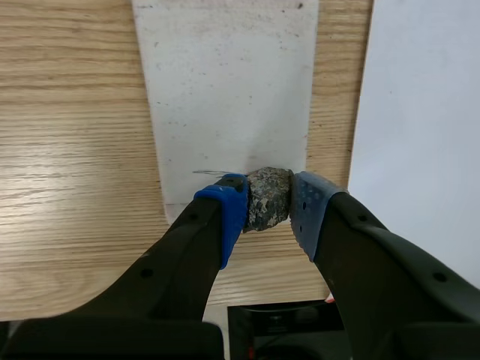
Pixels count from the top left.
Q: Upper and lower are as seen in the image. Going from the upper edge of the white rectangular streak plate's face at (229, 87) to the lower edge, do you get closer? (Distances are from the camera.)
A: nope
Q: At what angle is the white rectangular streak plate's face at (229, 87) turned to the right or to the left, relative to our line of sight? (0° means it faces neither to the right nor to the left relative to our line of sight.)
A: 3 degrees right
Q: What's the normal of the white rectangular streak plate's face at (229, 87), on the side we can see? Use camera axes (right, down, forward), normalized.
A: x=0.08, y=0.45, z=-0.89
